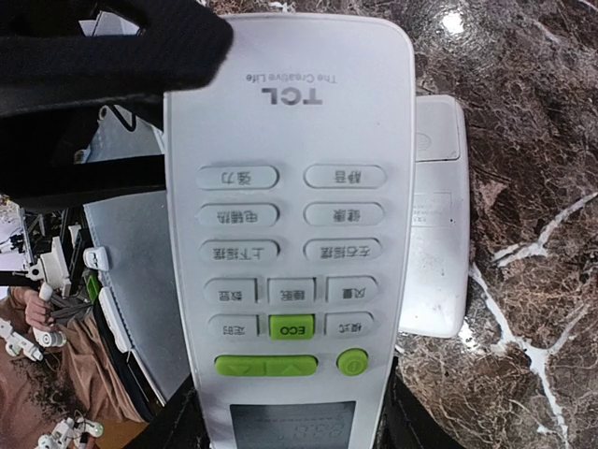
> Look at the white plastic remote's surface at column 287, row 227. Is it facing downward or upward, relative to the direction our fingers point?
up
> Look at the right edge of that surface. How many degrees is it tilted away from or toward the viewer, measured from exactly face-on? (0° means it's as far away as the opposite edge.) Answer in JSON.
{"direction": "away", "degrees": 1}
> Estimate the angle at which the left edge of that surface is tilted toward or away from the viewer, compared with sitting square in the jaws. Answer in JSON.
{"direction": "toward", "degrees": 1}
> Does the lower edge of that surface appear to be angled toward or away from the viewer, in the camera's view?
away
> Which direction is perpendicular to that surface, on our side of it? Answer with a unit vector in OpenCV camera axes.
[0.04, 0.23, -0.97]
